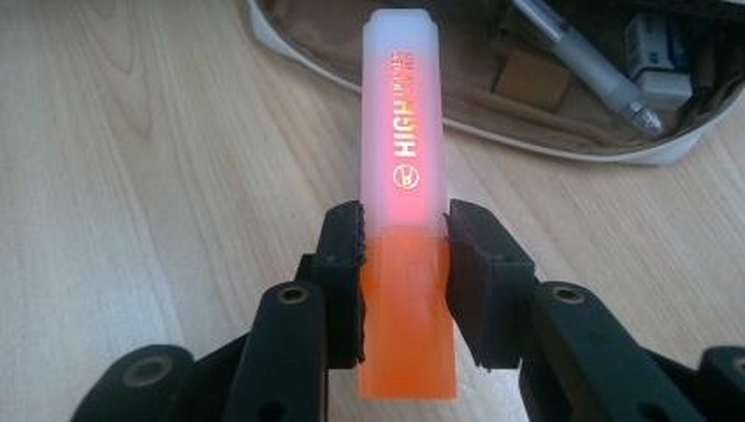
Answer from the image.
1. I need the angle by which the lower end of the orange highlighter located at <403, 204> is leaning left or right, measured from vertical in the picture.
Right by 2°.
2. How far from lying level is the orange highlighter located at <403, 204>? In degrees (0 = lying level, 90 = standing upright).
1°.
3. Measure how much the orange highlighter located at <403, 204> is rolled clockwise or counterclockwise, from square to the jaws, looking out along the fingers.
Counterclockwise by 1°.
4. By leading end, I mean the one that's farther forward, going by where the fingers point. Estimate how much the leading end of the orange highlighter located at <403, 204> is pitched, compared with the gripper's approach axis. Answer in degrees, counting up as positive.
53
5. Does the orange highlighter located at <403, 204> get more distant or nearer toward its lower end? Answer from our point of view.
Nearer.
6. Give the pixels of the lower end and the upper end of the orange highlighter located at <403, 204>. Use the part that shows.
<409, 397> and <395, 8>
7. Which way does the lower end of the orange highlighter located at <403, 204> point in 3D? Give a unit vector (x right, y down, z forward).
[0.01, 0.94, -0.33]
